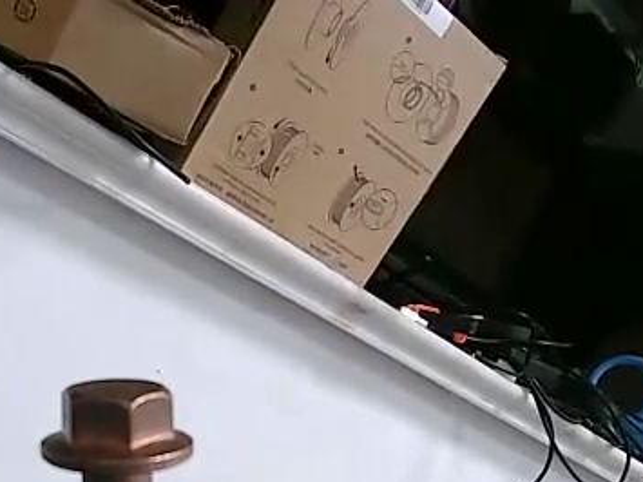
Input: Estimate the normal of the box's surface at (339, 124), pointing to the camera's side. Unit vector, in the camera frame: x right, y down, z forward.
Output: x=0.55, y=0.27, z=-0.79
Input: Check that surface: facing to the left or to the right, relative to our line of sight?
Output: to the right
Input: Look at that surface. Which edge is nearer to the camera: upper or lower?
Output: the upper edge
